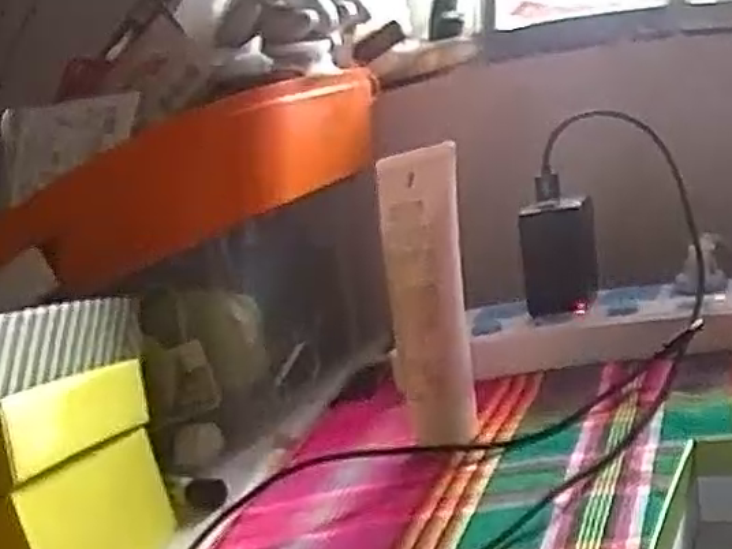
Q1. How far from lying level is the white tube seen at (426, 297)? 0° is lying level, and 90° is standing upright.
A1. 84 degrees

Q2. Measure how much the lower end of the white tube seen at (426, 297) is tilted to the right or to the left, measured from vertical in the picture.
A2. 6 degrees right

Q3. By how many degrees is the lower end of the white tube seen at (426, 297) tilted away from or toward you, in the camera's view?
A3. 7 degrees away

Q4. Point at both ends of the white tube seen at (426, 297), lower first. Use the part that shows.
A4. (448, 446) and (415, 149)

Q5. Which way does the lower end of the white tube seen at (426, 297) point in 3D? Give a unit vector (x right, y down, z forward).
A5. x=0.20, y=0.98, z=0.08

